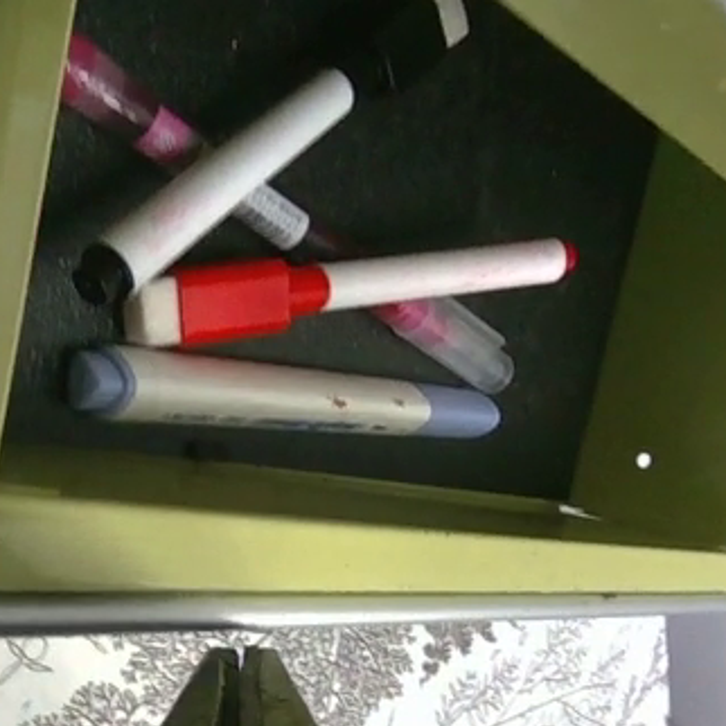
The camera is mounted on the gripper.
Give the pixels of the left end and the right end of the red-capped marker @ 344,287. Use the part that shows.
123,317 and 576,256
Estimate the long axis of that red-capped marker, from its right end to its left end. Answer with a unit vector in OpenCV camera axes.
(-0.73, 0.13, -0.67)
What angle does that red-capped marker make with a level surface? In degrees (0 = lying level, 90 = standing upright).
6 deg.
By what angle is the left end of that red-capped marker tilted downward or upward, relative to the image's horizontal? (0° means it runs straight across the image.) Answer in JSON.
{"direction": "down", "degrees": 8}
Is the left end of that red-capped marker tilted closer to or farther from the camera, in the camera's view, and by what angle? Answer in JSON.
{"direction": "closer", "degrees": 44}
